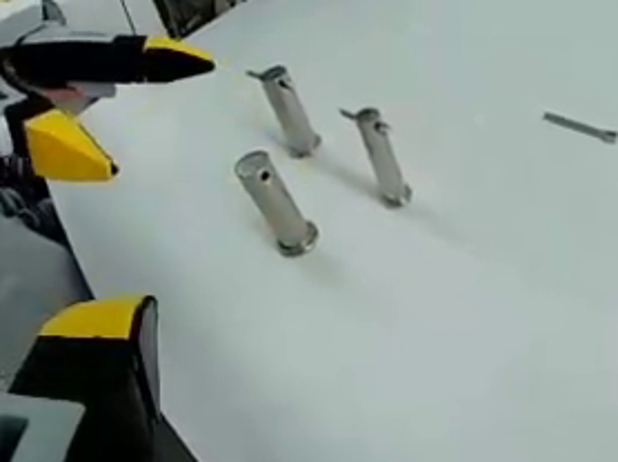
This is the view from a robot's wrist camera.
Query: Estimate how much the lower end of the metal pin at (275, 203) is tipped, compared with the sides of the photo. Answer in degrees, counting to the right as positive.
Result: 32
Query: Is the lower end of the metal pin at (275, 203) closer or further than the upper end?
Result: further
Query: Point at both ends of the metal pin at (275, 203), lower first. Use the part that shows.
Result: (306, 251) and (246, 154)
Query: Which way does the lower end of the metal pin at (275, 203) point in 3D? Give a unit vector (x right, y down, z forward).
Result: x=0.36, y=0.61, z=0.71
